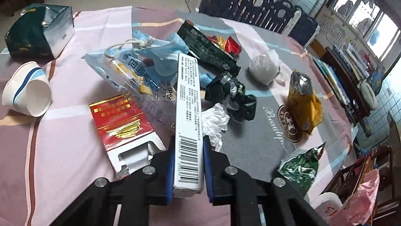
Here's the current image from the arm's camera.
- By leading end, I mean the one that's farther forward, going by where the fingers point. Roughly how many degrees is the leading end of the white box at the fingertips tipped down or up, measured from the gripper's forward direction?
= up by 35 degrees
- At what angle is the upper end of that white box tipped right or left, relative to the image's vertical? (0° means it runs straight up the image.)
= right by 1 degree
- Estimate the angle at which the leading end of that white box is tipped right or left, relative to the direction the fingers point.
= right by 1 degree
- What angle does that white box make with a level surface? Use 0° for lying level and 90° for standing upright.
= 4 degrees
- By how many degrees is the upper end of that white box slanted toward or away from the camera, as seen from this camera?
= away by 38 degrees
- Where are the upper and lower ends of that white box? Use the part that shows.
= 189,53 and 187,198
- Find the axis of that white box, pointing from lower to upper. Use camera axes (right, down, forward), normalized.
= [-0.04, -0.82, 0.58]
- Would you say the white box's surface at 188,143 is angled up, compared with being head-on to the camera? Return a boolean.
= true
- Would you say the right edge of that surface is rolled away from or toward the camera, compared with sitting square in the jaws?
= away
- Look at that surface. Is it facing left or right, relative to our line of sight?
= right
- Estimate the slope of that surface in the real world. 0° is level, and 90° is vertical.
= 10 degrees
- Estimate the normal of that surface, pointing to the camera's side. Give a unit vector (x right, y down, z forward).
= [0.47, -0.52, -0.71]
